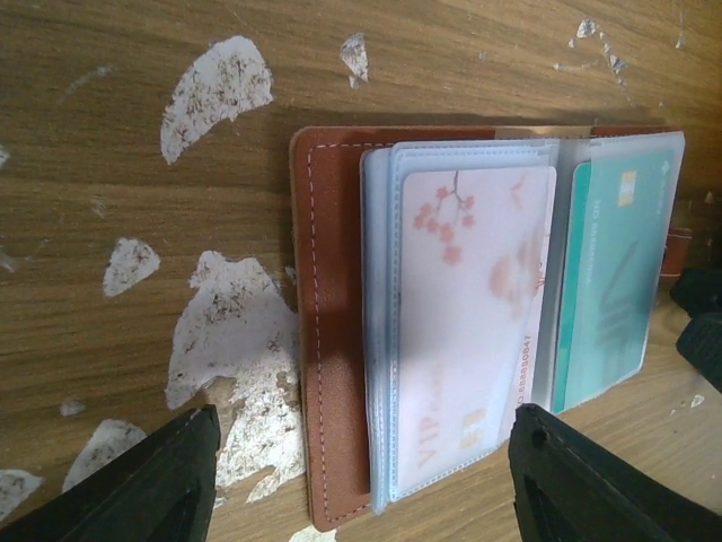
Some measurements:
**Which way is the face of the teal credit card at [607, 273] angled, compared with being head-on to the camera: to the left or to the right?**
to the right

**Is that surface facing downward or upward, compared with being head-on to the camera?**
downward

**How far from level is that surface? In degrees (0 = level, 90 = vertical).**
2°

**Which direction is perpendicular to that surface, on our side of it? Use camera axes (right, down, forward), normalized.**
x=0.51, y=0.22, z=-0.83

